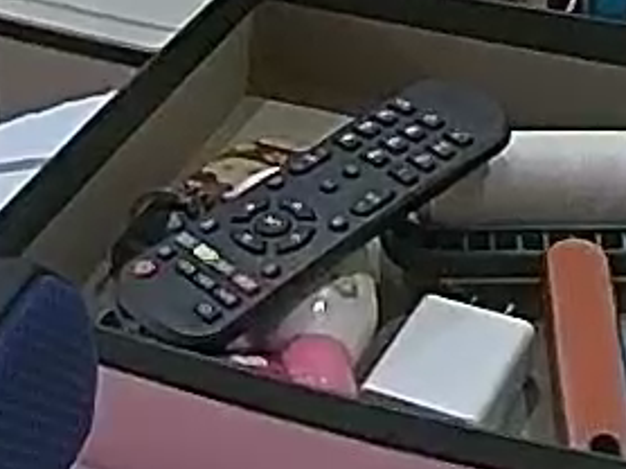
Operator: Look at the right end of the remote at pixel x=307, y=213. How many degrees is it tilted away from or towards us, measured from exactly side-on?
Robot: 29 deg away.
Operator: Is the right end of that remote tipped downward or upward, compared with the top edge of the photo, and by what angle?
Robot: 33 deg up.
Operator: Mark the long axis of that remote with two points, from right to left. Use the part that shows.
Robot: x=490, y=93 and x=124, y=332
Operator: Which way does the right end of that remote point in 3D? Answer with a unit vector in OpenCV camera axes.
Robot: [0.74, -0.49, 0.46]
